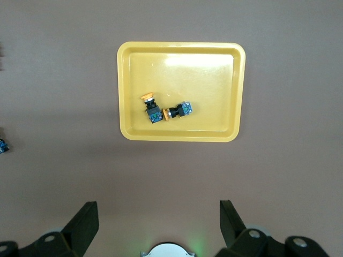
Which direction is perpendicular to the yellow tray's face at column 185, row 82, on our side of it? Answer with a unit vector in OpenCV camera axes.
(-0.04, 0.24, -0.97)

